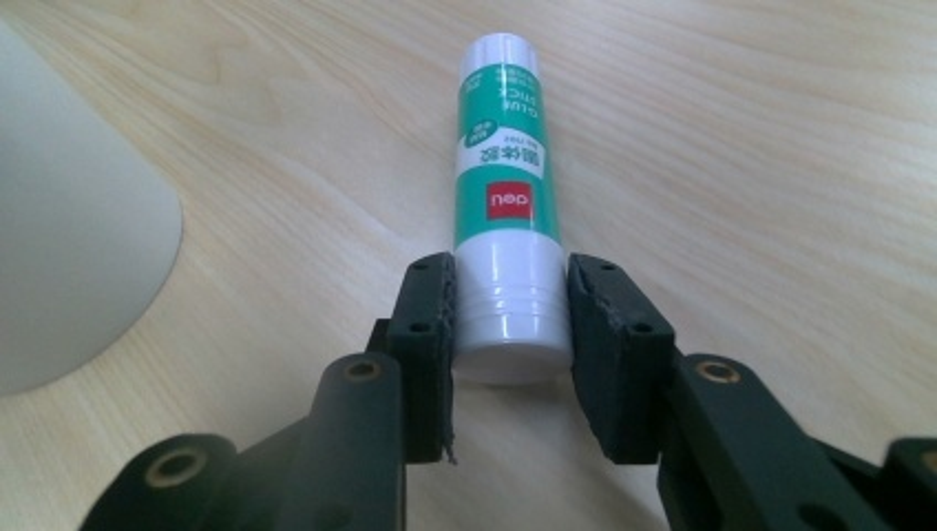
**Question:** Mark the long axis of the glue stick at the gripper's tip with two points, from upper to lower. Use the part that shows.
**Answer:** (499, 33) and (516, 383)

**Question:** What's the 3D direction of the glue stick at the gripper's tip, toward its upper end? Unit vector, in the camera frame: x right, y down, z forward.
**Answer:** (0.00, -0.88, 0.48)

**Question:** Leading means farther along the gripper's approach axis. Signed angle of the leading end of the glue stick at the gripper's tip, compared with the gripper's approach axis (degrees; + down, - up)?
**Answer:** -43

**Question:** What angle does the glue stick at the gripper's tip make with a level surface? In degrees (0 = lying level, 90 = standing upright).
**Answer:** 1 degree

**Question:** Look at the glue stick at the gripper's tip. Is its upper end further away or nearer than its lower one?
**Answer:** Further away

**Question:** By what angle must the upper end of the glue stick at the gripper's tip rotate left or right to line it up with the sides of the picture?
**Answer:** Turn it 3 degrees right

